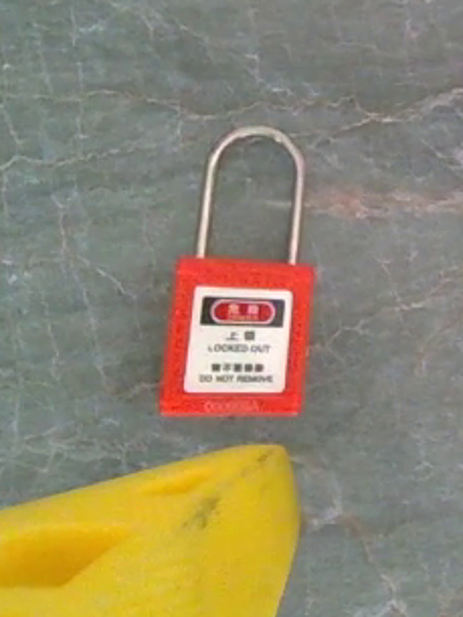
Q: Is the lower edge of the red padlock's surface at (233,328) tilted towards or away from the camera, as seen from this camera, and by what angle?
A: away by 2 deg
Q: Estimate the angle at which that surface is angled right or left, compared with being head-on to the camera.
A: right by 1 deg
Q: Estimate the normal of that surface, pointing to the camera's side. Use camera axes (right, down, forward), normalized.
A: (0.02, 0.02, -1.00)
